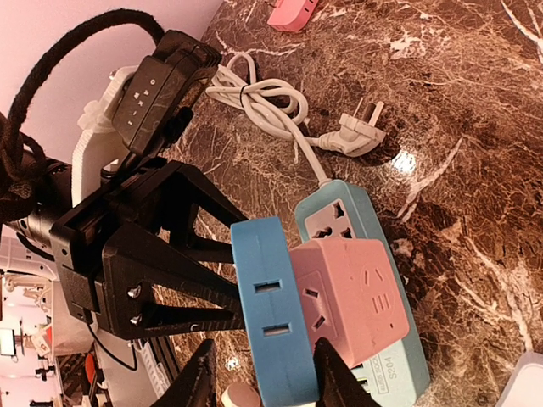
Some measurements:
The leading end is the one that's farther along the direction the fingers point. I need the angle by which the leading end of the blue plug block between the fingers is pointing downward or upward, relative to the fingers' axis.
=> 36 degrees up
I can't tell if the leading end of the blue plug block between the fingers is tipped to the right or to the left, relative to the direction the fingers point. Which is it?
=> Left
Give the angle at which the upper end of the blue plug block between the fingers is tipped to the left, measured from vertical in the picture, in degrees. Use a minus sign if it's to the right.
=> 13
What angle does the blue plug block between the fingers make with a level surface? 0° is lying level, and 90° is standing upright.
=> 3 degrees
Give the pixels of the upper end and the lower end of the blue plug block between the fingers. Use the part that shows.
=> (252,219) and (294,406)
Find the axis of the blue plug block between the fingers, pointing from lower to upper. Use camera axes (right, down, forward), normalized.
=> [-0.22, -0.86, 0.46]
